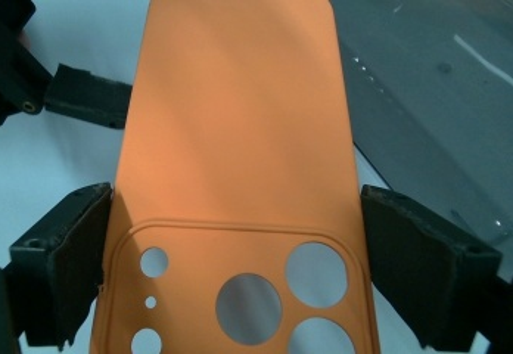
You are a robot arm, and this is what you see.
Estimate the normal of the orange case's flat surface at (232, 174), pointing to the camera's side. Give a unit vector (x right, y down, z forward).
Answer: [0.13, -0.39, -0.91]
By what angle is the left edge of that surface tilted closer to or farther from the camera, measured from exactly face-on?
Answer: closer by 4°
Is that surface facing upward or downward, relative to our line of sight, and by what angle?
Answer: up by 23°
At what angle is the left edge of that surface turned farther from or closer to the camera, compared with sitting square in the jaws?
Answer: farther by 2°
